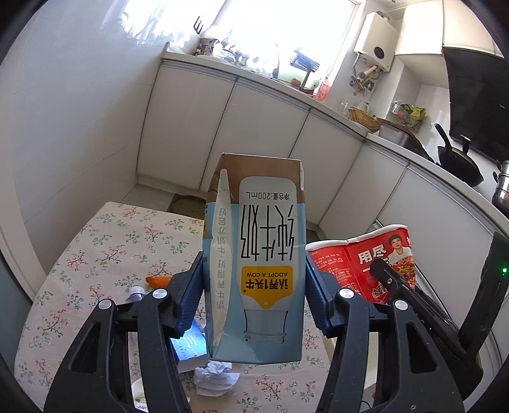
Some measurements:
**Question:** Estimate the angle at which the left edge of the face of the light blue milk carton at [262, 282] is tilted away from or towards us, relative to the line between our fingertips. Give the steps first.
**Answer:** Normal (right, down, forward): [-0.02, -0.35, -0.94]
Line between the fingertips: [1.00, 0.01, 0.01]
Result: 2° away

